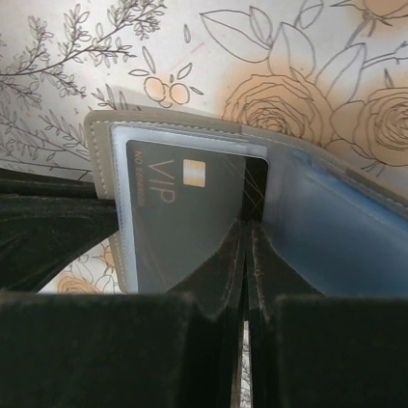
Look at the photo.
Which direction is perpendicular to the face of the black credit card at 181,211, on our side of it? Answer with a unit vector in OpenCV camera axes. (-0.25, 0.54, -0.80)
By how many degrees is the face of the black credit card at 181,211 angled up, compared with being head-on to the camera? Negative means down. -36
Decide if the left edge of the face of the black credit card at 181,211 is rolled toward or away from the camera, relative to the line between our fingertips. away
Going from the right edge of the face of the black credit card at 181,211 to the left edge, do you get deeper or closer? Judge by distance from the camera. deeper
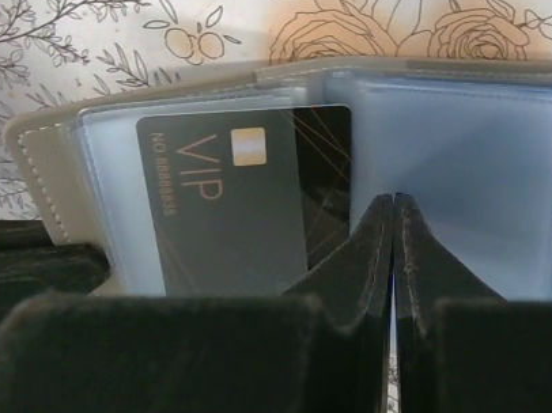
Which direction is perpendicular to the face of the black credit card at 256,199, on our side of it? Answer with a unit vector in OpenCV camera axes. (-0.05, 0.52, -0.85)
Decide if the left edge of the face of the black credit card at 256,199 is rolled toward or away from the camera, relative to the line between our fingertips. toward
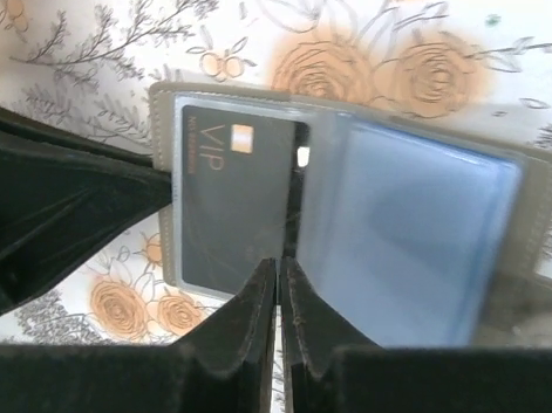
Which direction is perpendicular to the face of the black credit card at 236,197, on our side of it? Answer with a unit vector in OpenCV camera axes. (-0.29, 0.34, -0.90)
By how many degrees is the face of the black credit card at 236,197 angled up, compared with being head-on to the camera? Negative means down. -20
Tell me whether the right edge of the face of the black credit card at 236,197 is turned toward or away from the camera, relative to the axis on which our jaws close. toward
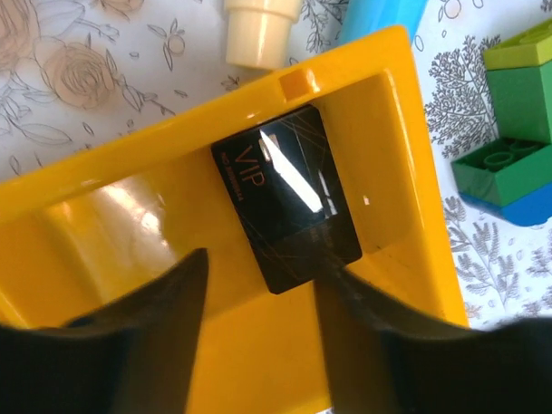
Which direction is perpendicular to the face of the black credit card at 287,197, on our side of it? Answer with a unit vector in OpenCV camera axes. (0.18, 0.29, -0.94)
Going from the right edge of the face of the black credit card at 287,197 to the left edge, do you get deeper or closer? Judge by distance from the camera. closer
